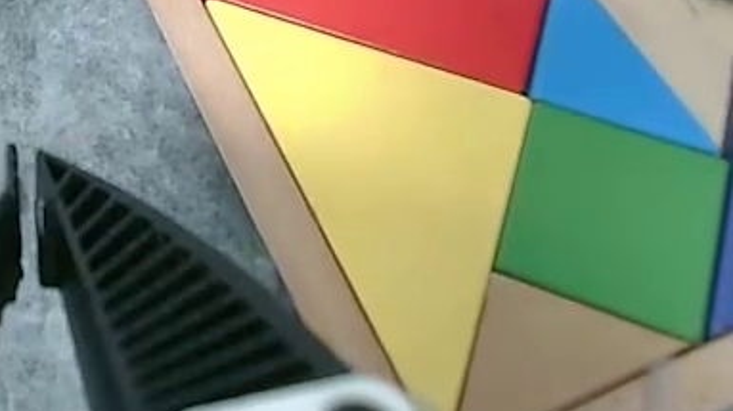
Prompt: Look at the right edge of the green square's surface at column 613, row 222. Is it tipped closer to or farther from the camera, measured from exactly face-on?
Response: Farther

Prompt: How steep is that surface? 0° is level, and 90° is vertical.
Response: 1°

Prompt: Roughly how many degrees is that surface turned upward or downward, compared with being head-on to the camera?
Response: 13° up

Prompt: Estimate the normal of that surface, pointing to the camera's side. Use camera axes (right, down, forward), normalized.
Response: x=0.13, y=-0.21, z=-0.97

